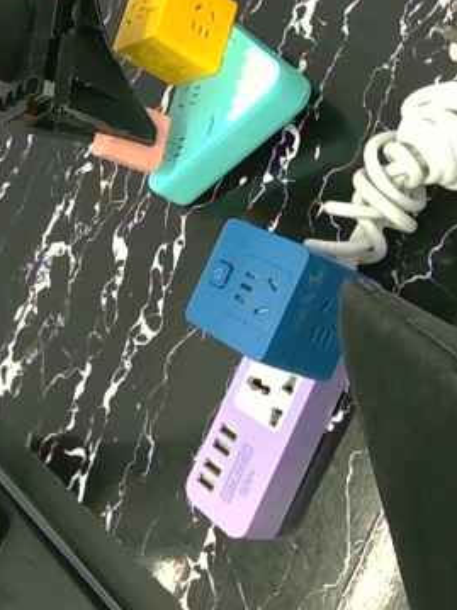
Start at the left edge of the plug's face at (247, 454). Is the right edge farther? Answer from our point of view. No.
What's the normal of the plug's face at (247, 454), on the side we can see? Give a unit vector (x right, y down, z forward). [-0.58, -0.22, -0.78]
